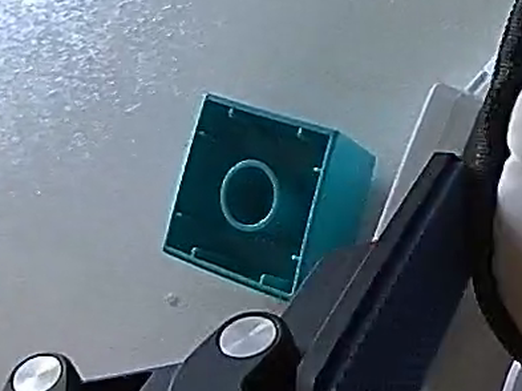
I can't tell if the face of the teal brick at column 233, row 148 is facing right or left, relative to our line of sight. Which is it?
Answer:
left
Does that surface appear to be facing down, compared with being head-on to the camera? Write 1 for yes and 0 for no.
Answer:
0
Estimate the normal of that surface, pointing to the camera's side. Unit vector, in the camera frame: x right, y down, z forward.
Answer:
(-0.46, -0.11, -0.88)
